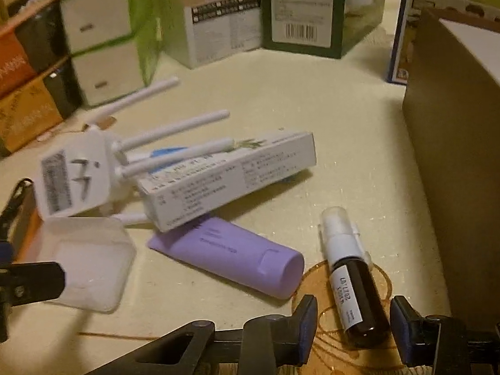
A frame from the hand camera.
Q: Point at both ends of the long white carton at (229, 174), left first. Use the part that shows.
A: (146, 211) and (315, 142)
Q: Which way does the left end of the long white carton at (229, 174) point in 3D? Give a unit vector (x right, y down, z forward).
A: (-0.85, 0.36, -0.38)
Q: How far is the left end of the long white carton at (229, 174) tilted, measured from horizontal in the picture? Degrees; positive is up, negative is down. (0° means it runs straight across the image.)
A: -22
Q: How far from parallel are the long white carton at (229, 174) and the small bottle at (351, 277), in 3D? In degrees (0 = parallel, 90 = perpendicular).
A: 60°
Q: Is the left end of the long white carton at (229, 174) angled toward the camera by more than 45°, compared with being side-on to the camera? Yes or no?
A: No
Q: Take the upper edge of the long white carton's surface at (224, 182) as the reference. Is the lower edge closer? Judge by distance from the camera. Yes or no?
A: No
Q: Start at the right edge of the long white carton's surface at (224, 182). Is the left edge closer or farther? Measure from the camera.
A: Closer
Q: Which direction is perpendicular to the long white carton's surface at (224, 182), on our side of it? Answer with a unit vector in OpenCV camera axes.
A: (0.47, 0.21, -0.86)
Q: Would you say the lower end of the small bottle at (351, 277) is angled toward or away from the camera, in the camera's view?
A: Toward the camera
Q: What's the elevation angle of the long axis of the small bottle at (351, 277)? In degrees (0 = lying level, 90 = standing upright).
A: 4°
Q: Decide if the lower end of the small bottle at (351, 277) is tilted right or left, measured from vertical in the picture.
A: Right
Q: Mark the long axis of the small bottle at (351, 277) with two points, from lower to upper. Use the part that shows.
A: (373, 346) and (330, 207)
